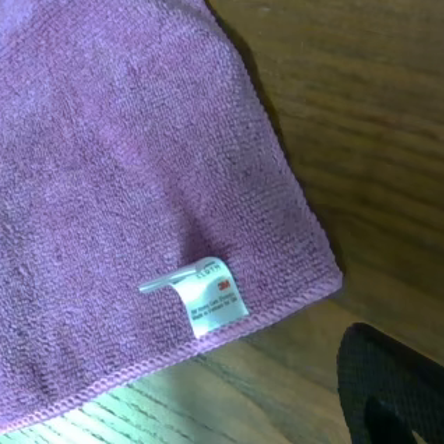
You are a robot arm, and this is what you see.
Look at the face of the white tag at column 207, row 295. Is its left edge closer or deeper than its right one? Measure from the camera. deeper
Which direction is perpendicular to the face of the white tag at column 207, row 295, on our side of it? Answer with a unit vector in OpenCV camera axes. (-0.18, -0.06, -0.98)
